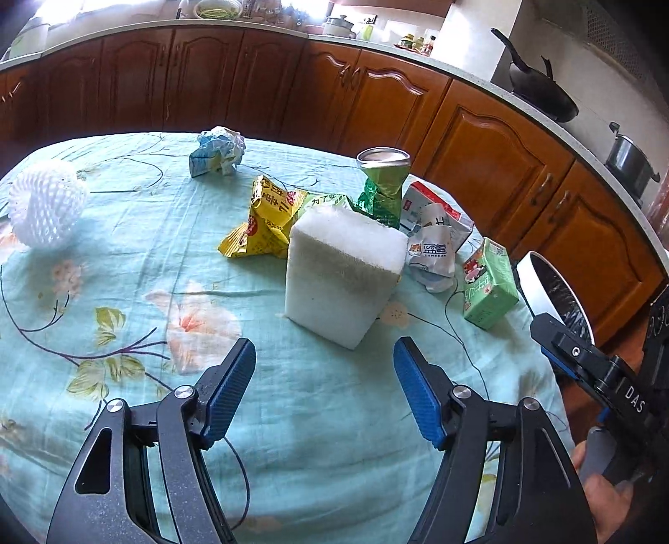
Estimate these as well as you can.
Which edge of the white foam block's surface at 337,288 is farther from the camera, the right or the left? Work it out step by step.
Normal (right, down, forward): [-0.37, 0.69, -0.62]
Result: Left.
